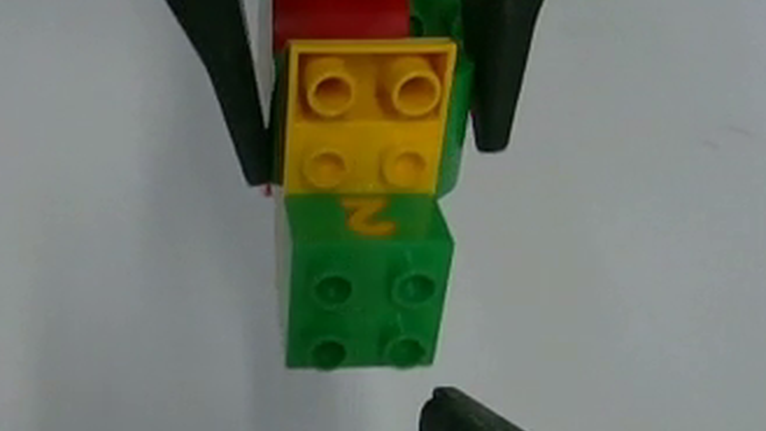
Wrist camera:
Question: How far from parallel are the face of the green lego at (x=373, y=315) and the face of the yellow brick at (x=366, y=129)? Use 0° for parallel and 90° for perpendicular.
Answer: 5°

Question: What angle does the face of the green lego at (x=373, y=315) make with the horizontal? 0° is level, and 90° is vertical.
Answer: 53°

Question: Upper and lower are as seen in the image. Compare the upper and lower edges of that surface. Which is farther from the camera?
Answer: the lower edge

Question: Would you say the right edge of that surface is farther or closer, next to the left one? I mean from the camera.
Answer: farther

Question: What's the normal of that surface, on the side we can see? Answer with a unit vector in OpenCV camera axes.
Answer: (0.17, 0.42, -0.89)

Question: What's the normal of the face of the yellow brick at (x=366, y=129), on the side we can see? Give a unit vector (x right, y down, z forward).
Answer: (0.11, 0.38, -0.92)

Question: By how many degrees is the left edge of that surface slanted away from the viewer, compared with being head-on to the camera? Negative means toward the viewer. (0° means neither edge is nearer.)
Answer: -5

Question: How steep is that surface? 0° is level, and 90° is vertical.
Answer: 51°

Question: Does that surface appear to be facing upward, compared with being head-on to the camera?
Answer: nope

